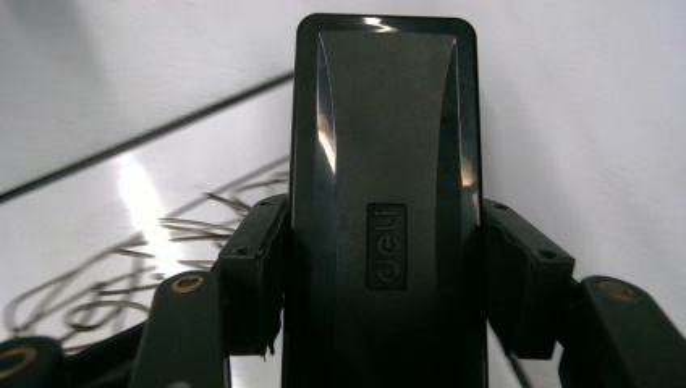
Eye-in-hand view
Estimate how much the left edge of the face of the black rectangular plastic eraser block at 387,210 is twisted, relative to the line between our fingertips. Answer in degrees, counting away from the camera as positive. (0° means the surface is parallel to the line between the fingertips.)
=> 0
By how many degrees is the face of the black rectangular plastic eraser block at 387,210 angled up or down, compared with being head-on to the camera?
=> Up by 5°
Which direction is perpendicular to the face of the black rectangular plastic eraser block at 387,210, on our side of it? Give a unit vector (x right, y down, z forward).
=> (0.01, -0.13, -0.99)
